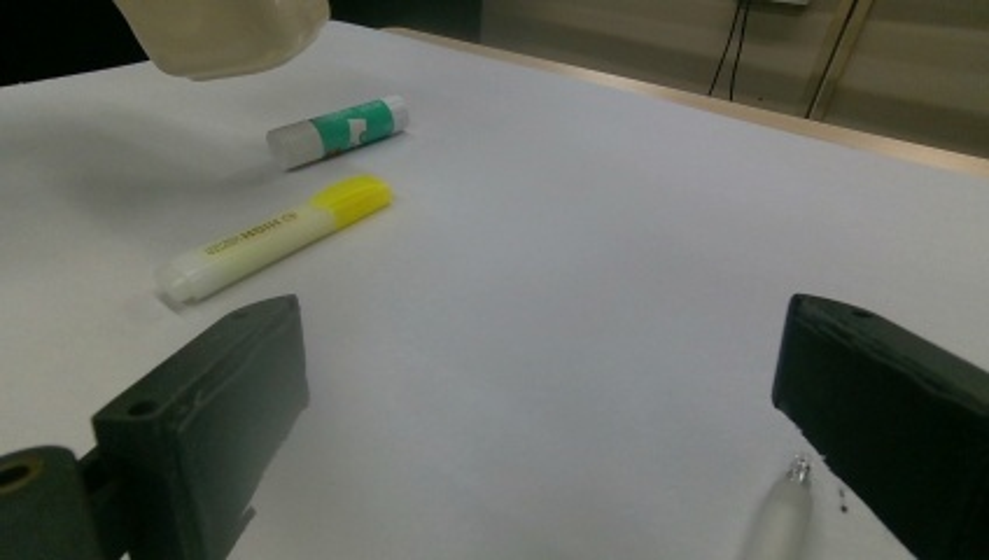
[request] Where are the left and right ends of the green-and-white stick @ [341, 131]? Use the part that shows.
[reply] [273, 154] and [406, 109]
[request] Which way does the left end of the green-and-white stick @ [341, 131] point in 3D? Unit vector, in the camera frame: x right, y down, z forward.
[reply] x=-0.70, y=0.45, z=-0.56
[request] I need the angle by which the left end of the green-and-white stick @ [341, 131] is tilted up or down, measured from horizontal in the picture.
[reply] 19 degrees down
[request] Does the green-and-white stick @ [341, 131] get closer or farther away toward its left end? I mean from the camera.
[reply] closer
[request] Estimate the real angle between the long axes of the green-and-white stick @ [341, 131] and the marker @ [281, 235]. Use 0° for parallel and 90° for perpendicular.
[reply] 6 degrees
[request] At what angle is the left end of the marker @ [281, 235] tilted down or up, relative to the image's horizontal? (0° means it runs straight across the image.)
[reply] 26 degrees down
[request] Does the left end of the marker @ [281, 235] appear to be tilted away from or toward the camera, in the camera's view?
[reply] toward
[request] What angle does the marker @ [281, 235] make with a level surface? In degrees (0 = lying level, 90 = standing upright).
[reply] 1 degree
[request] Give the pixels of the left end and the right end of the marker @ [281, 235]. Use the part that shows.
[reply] [159, 295] and [387, 182]
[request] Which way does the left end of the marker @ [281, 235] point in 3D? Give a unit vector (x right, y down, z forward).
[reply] x=-0.61, y=0.48, z=-0.62
